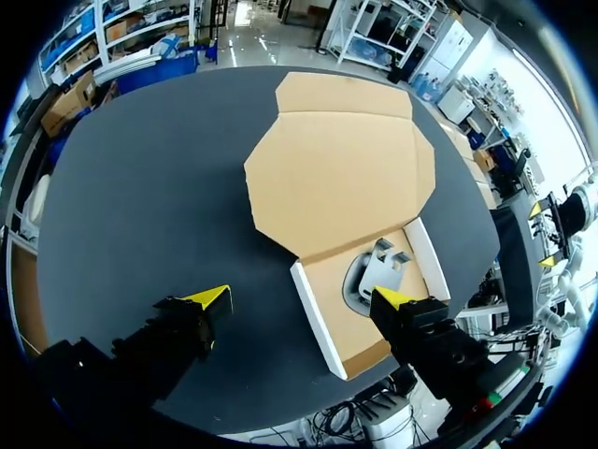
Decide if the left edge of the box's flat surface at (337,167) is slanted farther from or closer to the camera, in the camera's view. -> Closer
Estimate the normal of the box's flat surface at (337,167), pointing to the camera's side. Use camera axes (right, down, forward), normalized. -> (0.38, 0.26, -0.89)
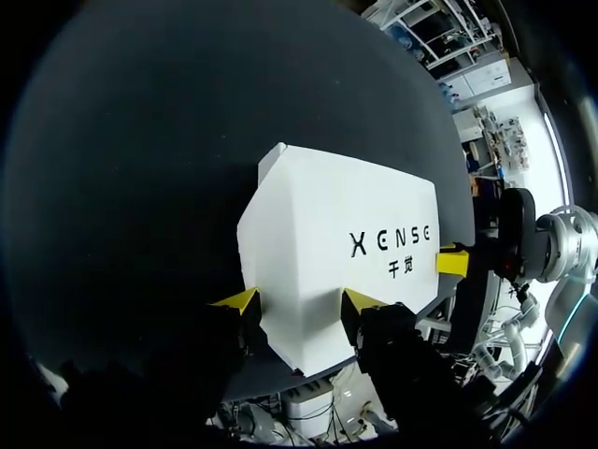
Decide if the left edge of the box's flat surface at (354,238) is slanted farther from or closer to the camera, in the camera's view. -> Closer
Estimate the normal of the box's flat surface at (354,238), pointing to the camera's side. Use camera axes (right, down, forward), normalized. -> (0.51, -0.10, -0.85)
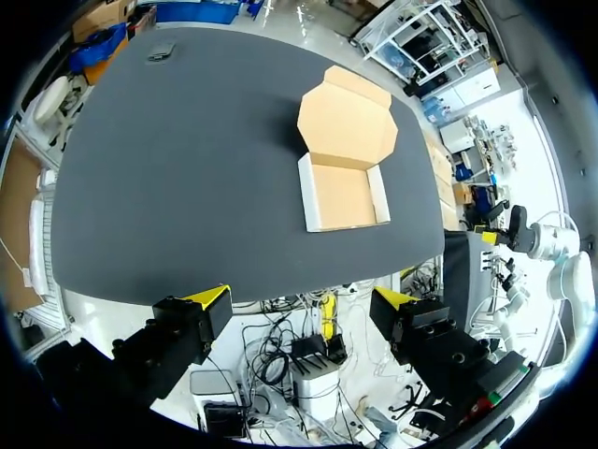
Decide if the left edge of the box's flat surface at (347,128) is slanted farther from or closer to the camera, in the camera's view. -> Closer
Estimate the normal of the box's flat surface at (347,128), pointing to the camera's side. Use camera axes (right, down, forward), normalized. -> (0.44, 0.47, -0.76)
